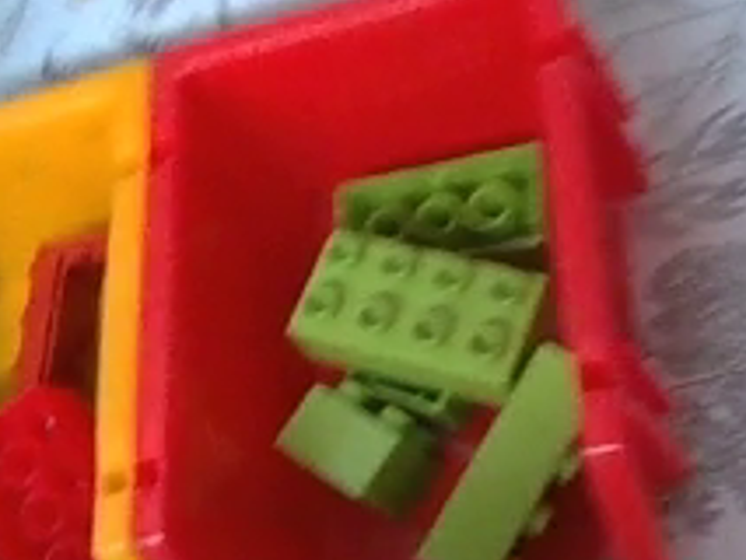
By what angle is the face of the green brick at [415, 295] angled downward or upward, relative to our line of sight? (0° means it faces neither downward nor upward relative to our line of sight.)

Up by 24°

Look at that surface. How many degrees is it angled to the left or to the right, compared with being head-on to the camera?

Left by 20°

